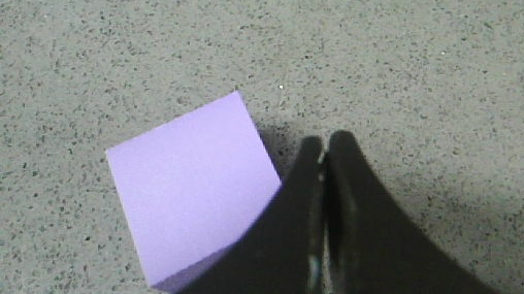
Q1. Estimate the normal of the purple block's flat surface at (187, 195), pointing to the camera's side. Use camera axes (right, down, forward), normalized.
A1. [-0.08, -0.29, -0.95]

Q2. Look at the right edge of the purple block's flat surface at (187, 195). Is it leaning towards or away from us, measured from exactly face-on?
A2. towards us

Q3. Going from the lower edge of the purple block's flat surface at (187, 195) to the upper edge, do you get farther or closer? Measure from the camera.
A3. farther

